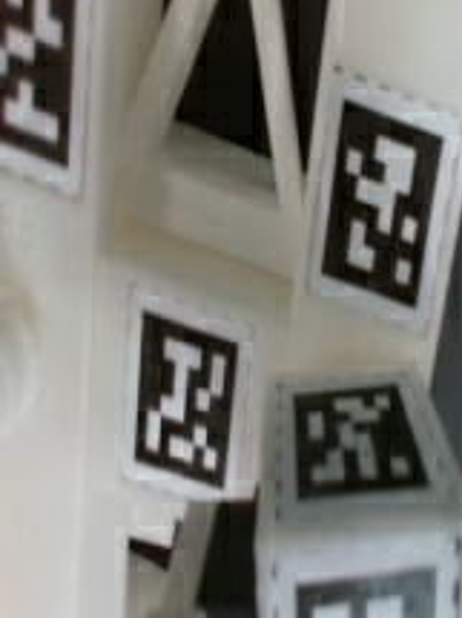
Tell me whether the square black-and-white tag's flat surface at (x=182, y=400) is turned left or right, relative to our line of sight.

Left

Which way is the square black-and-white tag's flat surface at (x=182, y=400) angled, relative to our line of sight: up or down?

Down

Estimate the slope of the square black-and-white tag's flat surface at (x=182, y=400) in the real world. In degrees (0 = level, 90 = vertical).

1 degree

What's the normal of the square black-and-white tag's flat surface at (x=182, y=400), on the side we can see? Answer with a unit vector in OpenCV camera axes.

x=-0.21, y=0.29, z=-0.93

